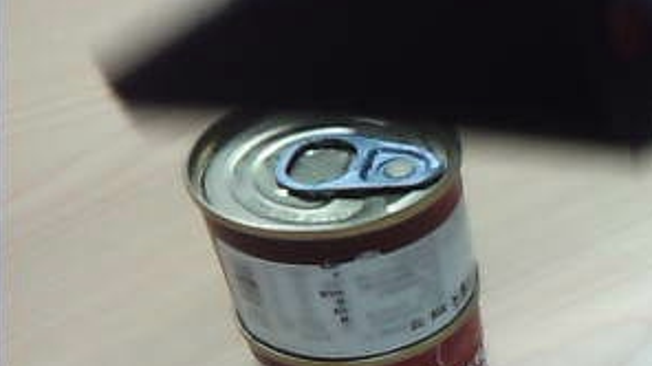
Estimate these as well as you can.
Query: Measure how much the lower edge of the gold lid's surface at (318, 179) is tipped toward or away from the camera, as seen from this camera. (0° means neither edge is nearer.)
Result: Toward by 54 deg
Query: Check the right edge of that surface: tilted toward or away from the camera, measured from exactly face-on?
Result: Toward
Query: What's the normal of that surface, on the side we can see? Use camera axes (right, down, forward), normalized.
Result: (-0.17, -0.79, -0.58)
